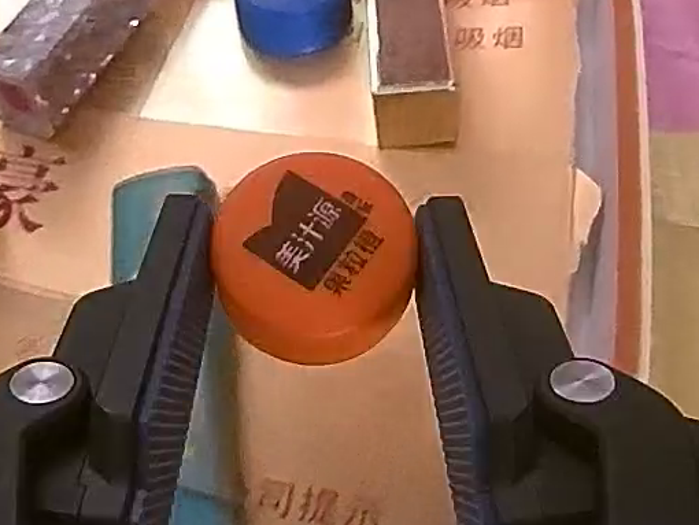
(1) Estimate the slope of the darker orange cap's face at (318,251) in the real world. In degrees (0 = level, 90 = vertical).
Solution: 10 degrees
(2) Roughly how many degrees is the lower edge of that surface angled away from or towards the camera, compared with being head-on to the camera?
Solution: 19 degrees towards
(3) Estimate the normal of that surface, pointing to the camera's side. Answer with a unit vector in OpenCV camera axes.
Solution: (0.01, -0.32, -0.95)
